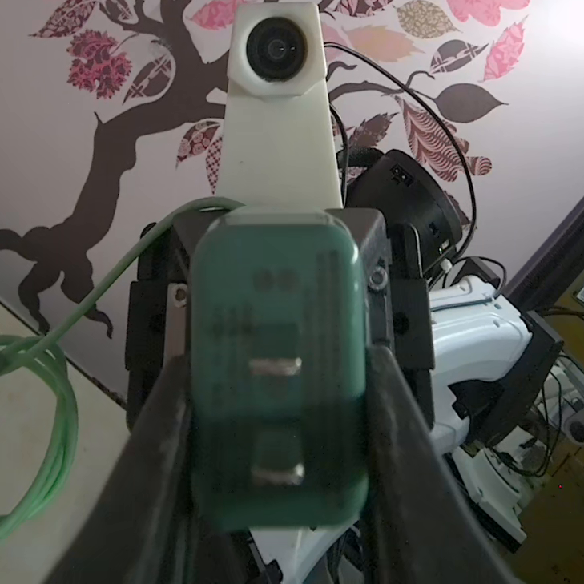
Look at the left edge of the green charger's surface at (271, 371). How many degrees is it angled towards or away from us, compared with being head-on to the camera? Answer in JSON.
{"direction": "towards", "degrees": 2}

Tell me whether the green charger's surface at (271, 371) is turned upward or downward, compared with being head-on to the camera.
Down.

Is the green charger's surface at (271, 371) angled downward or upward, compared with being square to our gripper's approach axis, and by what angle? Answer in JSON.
{"direction": "up", "degrees": 40}

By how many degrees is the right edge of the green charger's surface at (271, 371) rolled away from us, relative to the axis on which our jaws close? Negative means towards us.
1

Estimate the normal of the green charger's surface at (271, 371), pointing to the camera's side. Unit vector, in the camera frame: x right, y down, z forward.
[0.07, 0.12, -0.99]

